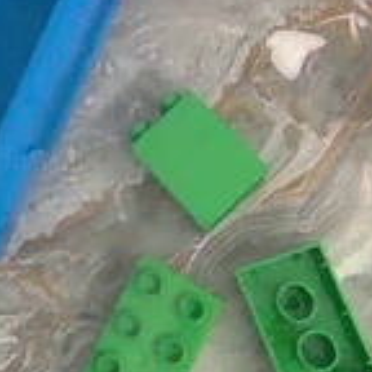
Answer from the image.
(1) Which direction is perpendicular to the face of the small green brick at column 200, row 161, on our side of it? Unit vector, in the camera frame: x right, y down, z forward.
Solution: x=-0.03, y=-0.08, z=-1.00
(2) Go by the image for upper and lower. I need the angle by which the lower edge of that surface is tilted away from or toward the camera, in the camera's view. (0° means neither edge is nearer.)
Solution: Toward by 6 deg.
